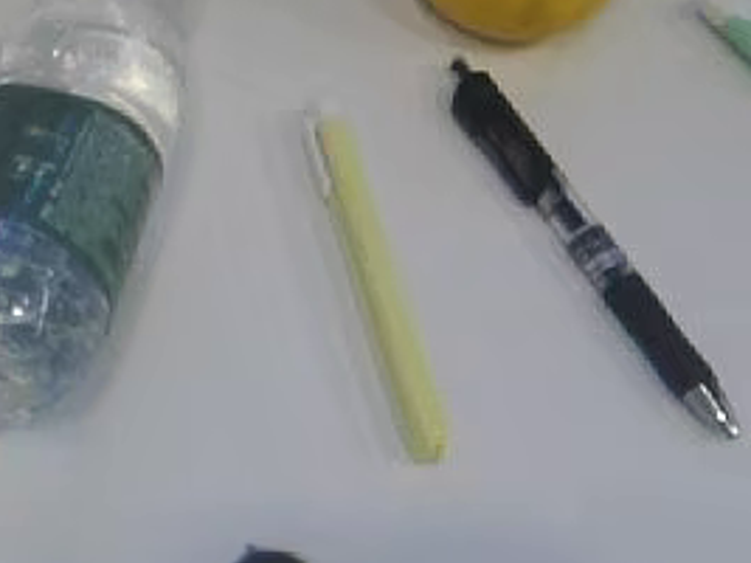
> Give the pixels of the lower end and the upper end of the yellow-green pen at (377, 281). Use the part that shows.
(436, 461) and (321, 106)
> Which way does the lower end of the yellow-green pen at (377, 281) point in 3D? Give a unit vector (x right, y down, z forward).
[0.25, 0.83, -0.49]
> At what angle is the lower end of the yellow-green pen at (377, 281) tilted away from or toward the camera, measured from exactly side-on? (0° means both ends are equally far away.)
30 deg toward
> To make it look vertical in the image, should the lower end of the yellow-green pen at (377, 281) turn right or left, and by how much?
turn it 18 deg left
